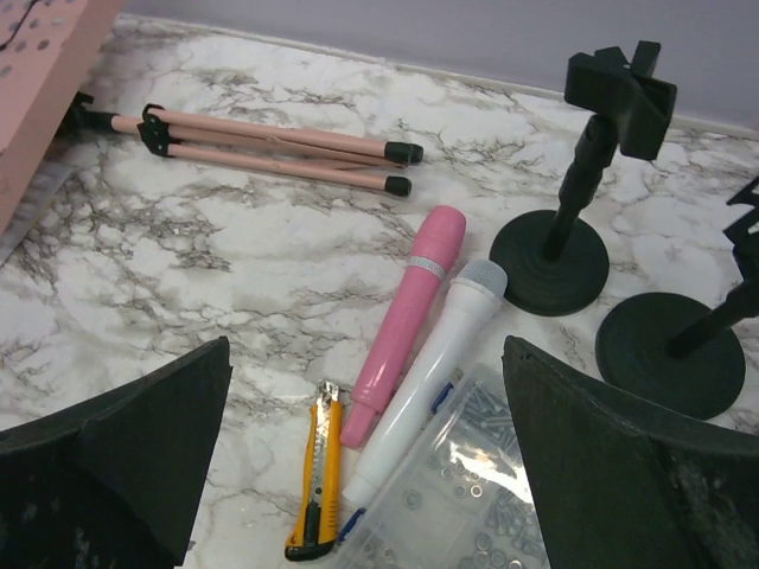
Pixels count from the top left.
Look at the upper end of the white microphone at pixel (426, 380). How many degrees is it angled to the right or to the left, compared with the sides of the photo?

30° to the right

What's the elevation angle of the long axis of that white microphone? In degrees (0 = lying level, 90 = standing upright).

4°

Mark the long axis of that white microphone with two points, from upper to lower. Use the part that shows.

(493, 262) and (354, 505)

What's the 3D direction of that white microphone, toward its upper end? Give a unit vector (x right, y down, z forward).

x=0.52, y=-0.82, z=0.24

